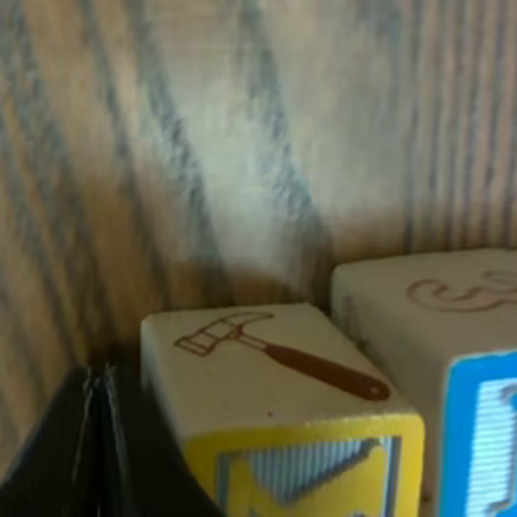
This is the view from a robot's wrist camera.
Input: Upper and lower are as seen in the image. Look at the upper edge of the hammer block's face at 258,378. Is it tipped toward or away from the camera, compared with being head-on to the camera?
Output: away from the camera
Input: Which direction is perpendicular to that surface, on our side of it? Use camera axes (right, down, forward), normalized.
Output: [0.04, -0.92, -0.40]
